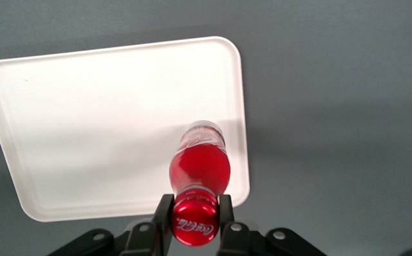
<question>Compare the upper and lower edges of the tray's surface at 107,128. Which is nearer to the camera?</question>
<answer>the upper edge</answer>
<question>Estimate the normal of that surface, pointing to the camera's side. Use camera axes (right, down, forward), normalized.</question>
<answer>[-0.01, 0.26, -0.97]</answer>
